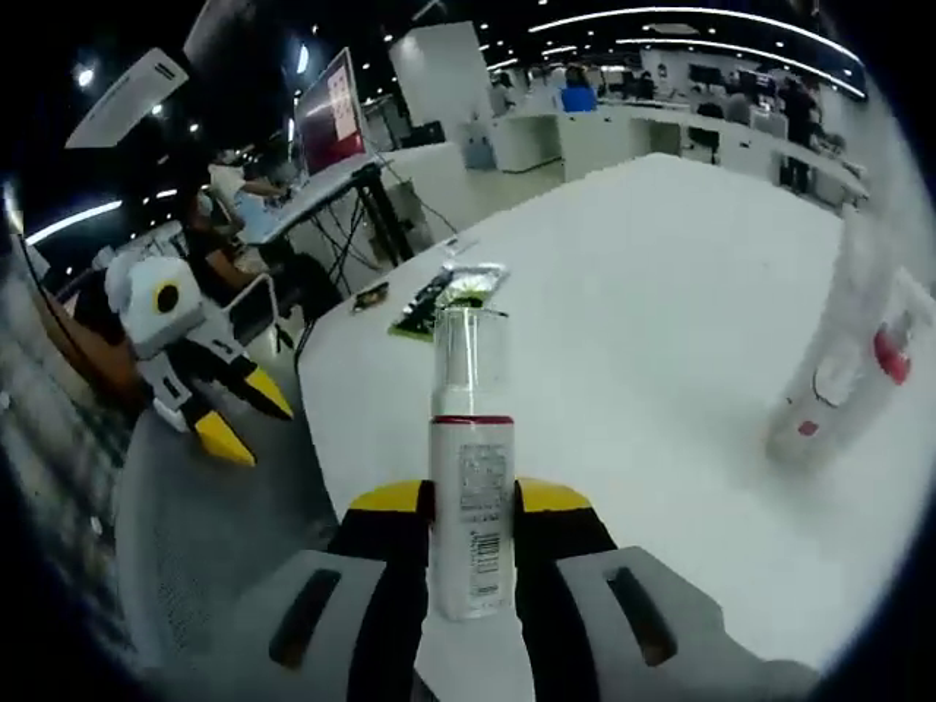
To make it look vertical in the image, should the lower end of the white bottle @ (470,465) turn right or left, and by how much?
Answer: 0°
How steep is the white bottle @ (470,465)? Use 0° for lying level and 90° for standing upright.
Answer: 30°
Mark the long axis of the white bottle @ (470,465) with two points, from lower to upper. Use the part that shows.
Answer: (469,619) and (471,307)
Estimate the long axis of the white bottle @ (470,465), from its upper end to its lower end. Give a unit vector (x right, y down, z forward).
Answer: x=-0.01, y=0.97, z=-0.23
